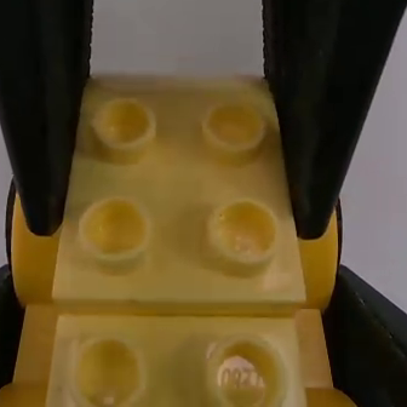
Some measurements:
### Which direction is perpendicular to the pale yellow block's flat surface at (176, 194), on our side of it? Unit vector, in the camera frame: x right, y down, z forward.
(0.07, -0.35, -0.94)

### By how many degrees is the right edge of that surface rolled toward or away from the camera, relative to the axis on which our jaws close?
0 degrees

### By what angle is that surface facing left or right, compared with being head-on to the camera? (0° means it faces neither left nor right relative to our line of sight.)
right by 1 degree

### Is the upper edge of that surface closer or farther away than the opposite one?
farther away

